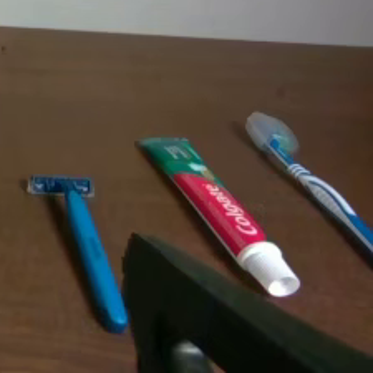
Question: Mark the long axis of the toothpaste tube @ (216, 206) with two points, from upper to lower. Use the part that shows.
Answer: (154, 132) and (290, 293)

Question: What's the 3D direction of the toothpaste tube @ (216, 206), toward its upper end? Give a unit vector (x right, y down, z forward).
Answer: (-0.39, -0.58, 0.71)

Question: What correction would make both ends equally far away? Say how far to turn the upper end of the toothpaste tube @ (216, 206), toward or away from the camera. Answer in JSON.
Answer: {"turn": "toward", "degrees": 44}

